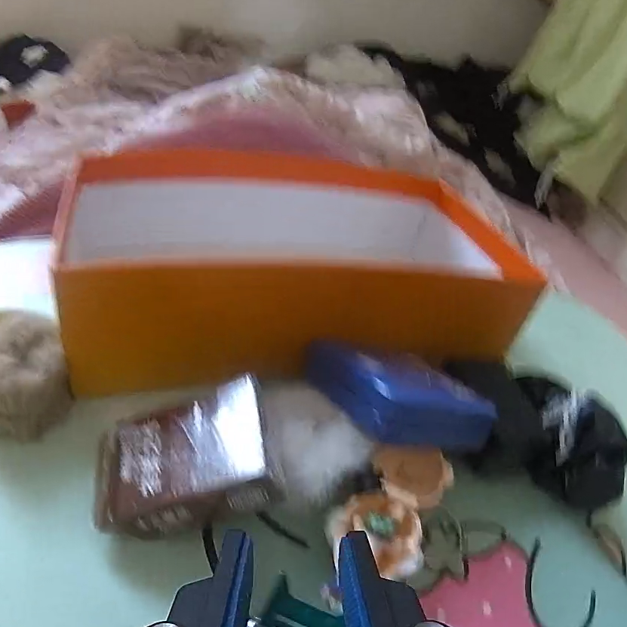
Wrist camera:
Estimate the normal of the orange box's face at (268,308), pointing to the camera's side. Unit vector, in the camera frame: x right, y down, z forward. [0.29, 0.61, -0.74]
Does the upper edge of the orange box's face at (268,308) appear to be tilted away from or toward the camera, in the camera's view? Toward the camera
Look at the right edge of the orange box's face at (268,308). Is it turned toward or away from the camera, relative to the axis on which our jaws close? Away from the camera
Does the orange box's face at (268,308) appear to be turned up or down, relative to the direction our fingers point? Down
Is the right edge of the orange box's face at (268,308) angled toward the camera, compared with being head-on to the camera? No
